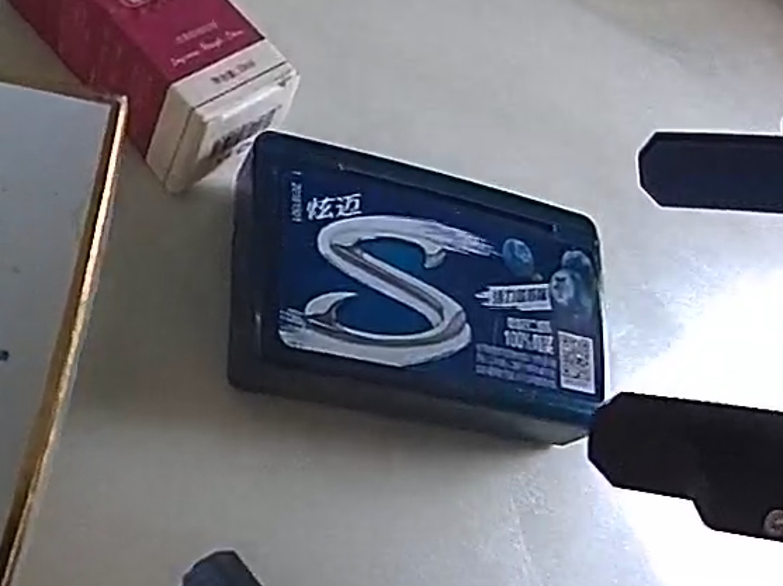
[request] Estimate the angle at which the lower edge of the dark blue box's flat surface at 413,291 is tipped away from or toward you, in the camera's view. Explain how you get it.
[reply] Normal (right, down, forward): (0.47, -0.34, -0.81)
Result: Toward me by 23°
